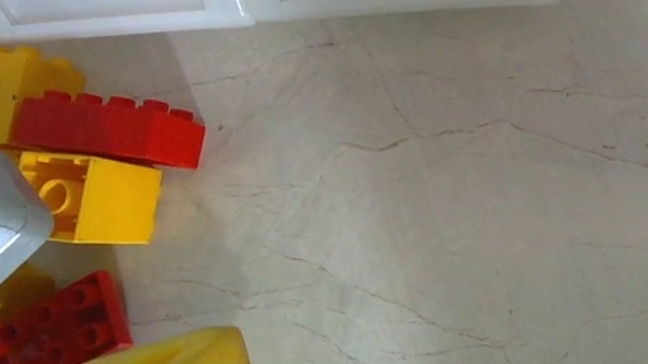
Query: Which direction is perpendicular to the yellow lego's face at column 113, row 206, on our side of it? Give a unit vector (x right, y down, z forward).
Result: x=0.88, y=0.10, z=-0.46
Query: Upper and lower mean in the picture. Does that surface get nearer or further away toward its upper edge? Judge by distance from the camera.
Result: Nearer
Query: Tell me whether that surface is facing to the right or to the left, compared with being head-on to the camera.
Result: Right
